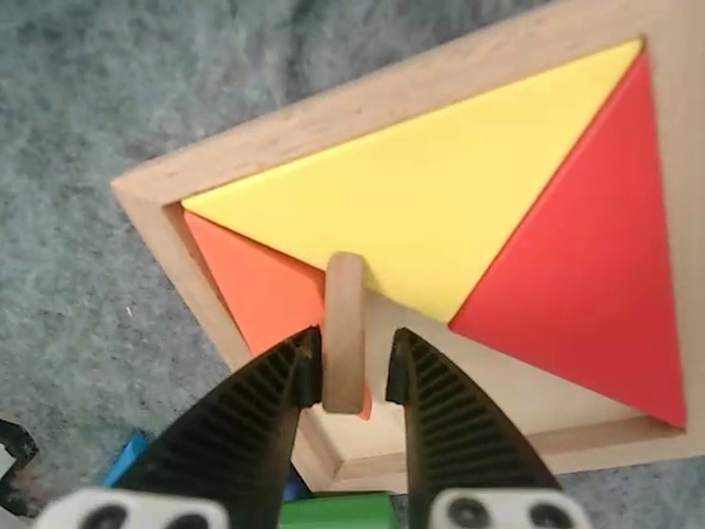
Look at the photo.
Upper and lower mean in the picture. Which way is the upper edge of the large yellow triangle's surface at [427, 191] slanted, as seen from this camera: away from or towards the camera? towards the camera
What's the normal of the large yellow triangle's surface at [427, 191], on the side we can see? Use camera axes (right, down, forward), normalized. x=-0.10, y=0.53, z=-0.84
